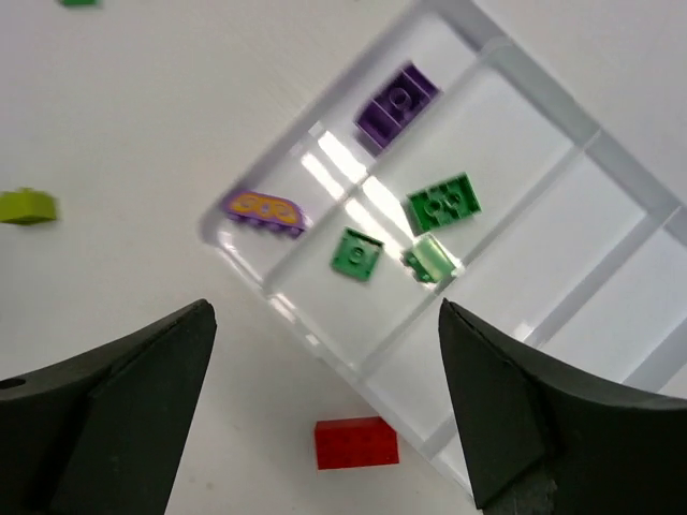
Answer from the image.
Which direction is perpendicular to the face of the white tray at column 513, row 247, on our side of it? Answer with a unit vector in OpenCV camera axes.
(-0.04, -0.03, -1.00)
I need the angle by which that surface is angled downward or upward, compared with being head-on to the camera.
3° up.
